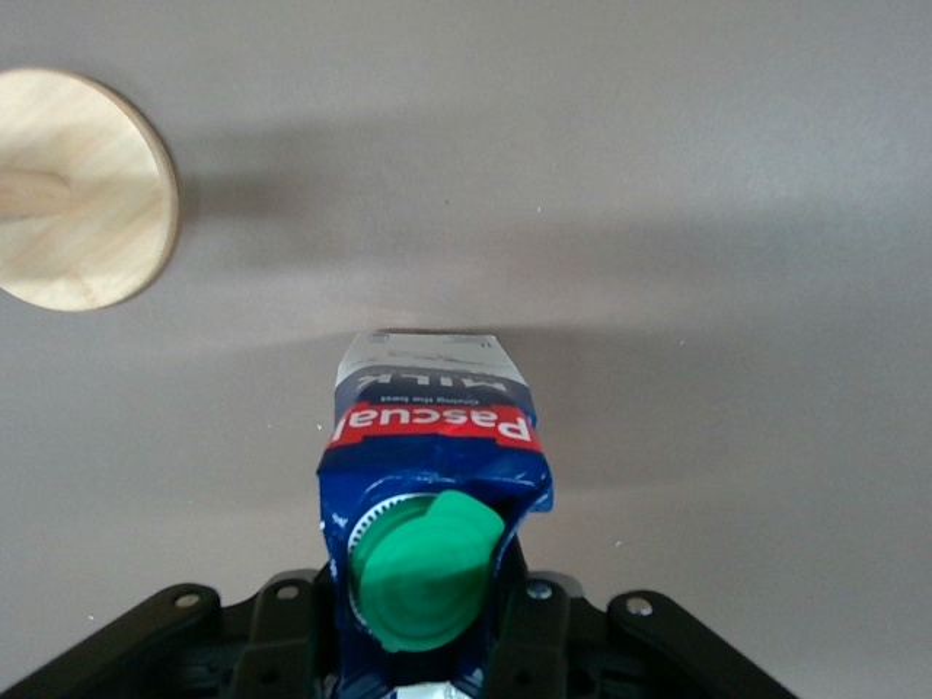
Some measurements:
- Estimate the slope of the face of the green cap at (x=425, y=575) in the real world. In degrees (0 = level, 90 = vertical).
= 15 degrees
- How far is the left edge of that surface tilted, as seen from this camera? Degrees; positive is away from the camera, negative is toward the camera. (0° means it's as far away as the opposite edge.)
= -7
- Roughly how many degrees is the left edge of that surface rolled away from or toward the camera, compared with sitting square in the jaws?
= toward by 11 degrees
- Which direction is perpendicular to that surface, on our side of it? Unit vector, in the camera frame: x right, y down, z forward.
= (0.18, 0.03, -0.98)
